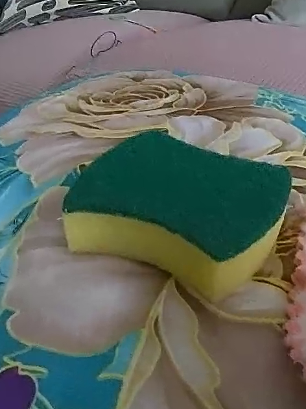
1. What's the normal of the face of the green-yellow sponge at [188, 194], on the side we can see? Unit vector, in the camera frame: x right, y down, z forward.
x=-0.06, y=-0.76, z=-0.65
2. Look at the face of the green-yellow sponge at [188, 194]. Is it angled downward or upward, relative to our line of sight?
Up
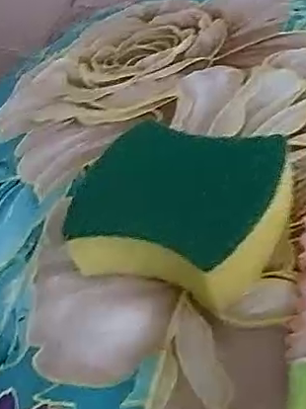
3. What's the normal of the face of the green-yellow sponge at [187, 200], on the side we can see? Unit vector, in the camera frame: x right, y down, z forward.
x=-0.33, y=-0.66, z=-0.67
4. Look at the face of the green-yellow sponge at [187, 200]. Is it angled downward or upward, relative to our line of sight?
Up
